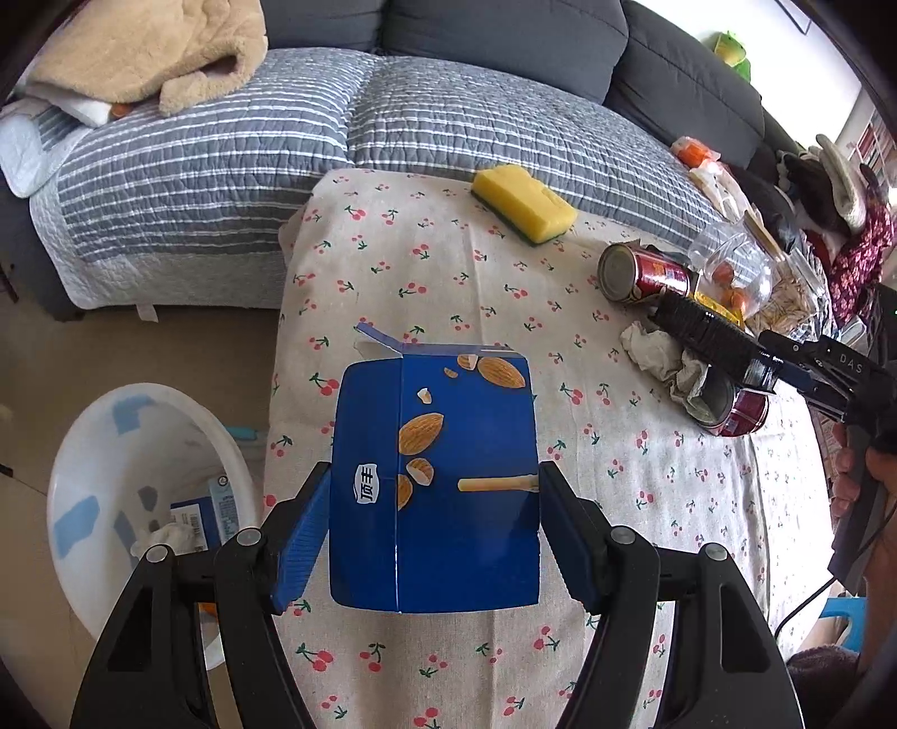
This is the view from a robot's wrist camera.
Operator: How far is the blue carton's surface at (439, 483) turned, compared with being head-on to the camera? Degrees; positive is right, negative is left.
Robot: 4
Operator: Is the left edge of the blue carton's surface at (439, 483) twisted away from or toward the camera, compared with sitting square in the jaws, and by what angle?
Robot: toward by 3°
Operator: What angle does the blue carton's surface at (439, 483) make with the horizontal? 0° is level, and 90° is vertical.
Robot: 9°
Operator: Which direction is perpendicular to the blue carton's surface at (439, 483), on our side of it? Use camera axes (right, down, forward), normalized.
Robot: (0.09, -0.42, -0.90)
